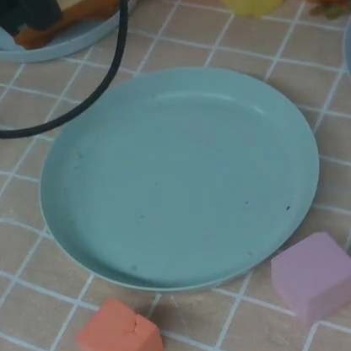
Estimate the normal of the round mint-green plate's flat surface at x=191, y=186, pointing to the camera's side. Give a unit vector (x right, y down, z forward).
[-0.14, -0.61, -0.78]

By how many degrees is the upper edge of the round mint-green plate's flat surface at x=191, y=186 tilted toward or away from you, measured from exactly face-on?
37 degrees away from me

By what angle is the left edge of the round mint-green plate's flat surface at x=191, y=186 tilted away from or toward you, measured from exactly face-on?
9 degrees away from me

